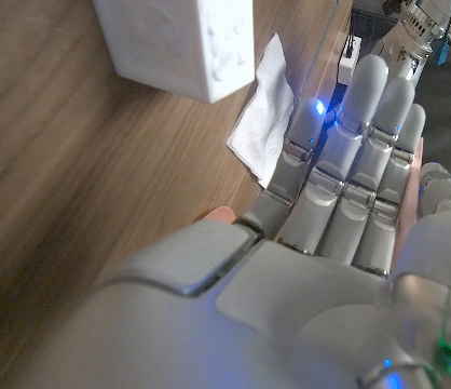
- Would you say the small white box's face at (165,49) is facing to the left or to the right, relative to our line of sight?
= To the left
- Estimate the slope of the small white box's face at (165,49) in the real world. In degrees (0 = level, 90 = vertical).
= 88°
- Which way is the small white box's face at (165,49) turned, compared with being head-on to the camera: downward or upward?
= Downward
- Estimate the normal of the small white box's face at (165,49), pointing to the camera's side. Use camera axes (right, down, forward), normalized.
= (-0.48, 0.63, -0.62)
